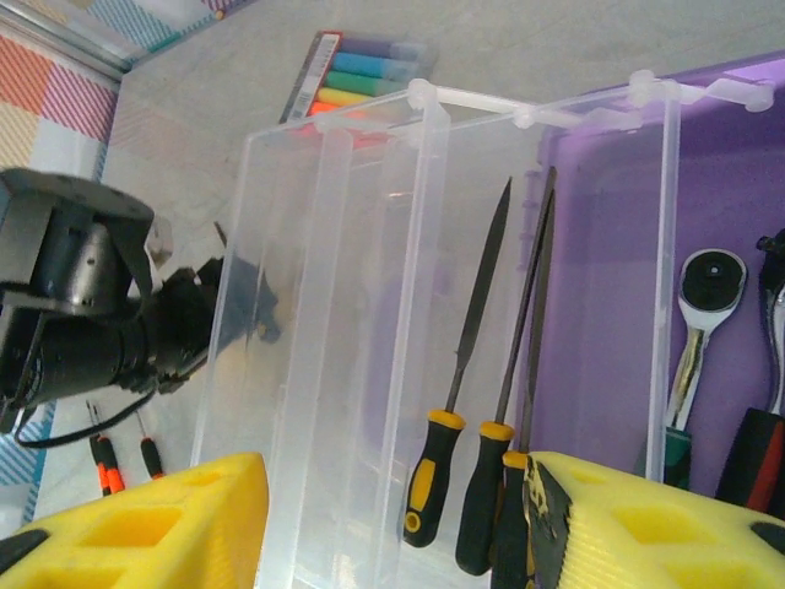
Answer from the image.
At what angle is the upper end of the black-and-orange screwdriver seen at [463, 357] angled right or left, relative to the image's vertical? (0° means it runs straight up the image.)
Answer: 15 deg right.
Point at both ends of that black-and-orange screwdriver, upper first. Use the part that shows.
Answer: [509, 178] and [413, 545]
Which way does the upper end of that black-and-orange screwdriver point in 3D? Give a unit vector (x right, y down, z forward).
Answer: (0.27, -0.95, 0.14)
